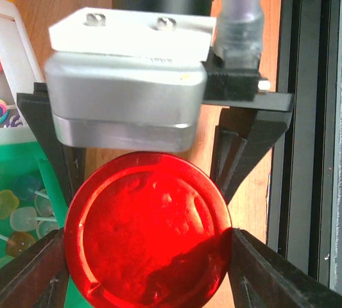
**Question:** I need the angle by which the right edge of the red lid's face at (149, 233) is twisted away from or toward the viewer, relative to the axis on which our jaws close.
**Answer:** 0°

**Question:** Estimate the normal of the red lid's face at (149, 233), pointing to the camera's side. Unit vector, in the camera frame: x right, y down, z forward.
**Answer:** [0.08, -0.08, -0.99]

